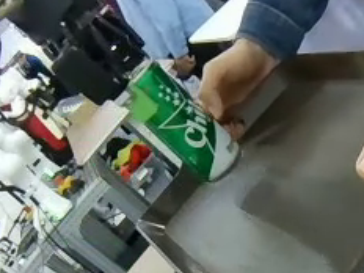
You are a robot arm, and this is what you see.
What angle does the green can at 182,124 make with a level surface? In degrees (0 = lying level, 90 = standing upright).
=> 82 deg
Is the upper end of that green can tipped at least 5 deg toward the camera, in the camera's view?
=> yep
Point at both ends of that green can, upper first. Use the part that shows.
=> 137,78 and 227,170
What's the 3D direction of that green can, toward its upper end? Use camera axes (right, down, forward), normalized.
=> (-0.65, -0.65, -0.40)
